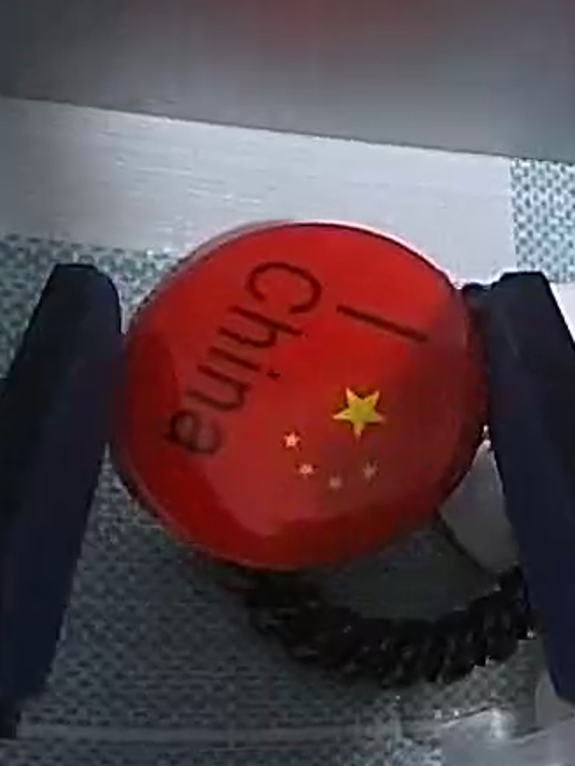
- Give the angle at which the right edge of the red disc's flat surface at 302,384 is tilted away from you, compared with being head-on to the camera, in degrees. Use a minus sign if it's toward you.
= -4
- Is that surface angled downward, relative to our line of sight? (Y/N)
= N
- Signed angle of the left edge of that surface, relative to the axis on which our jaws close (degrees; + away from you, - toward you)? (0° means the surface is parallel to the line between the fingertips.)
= 5
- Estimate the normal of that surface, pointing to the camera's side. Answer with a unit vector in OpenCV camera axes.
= [-0.07, -0.33, -0.94]
